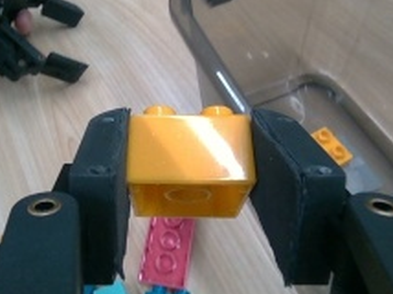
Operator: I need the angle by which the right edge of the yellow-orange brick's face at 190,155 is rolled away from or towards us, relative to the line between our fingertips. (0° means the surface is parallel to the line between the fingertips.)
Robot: 0°
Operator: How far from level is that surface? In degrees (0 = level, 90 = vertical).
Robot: 9°
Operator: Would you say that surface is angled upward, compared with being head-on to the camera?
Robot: Yes
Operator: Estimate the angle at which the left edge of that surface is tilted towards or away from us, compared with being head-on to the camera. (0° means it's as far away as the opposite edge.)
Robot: 5° towards us
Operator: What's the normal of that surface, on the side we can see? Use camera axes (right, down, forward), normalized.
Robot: x=0.09, y=-0.42, z=-0.90
